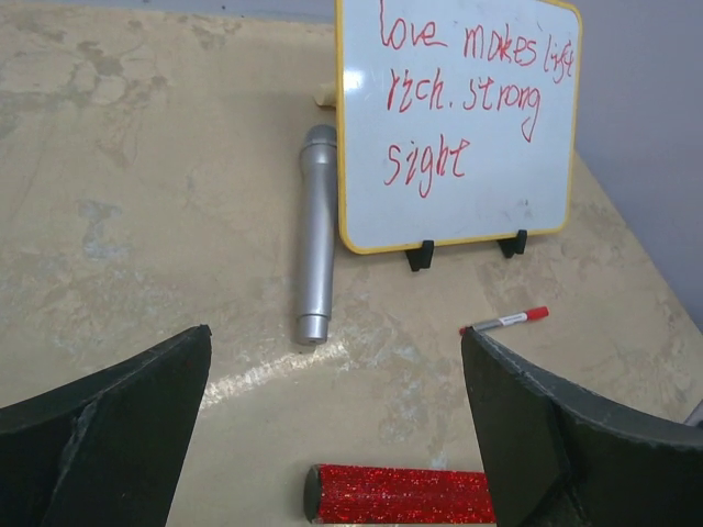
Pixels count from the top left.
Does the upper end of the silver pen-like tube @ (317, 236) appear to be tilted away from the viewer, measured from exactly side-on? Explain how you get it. Ends: upper (321, 125); lower (314, 345)
Axis, lower to upper (right, down, forward): [0.00, -0.92, 0.40]
Result: Yes
